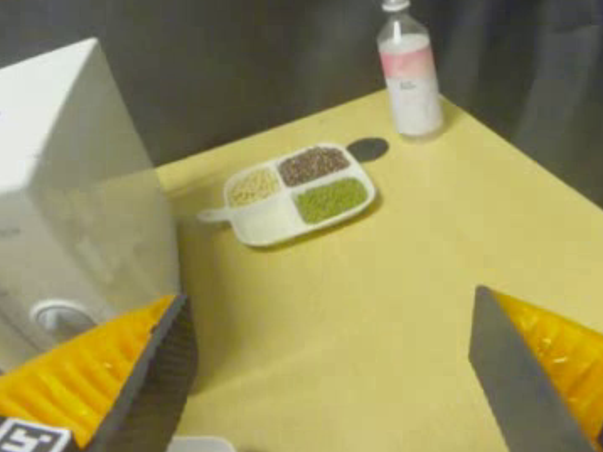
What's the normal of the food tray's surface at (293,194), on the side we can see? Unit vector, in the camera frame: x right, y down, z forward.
[-0.29, -0.70, -0.66]
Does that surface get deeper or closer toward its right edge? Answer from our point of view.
Closer.
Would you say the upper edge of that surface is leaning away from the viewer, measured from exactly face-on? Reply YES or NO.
YES
